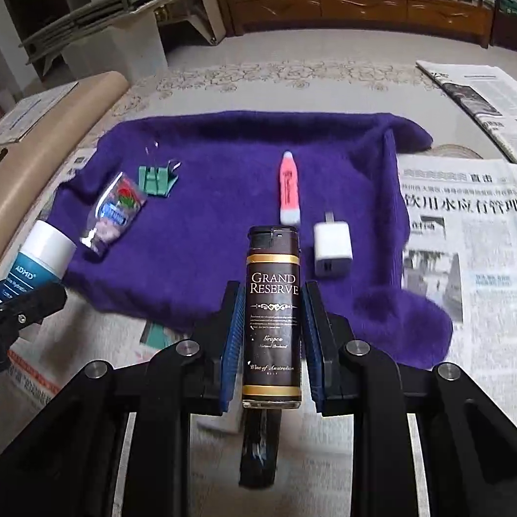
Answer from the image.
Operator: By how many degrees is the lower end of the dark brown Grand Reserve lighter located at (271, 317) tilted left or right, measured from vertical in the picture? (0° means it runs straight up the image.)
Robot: left by 1°
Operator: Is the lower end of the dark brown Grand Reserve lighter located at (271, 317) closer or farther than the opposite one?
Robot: closer
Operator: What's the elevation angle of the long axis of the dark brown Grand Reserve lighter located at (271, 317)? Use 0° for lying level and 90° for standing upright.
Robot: 0°
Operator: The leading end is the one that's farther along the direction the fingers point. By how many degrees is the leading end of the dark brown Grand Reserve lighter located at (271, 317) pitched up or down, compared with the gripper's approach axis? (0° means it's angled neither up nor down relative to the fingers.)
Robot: up by 36°
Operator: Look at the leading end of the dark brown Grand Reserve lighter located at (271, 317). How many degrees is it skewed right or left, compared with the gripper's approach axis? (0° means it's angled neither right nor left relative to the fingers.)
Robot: right by 1°
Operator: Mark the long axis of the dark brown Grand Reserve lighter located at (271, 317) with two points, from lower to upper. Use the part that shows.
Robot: (270, 408) and (273, 226)
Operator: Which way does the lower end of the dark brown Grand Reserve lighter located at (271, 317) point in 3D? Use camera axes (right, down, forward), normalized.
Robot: [-0.04, 0.86, -0.51]
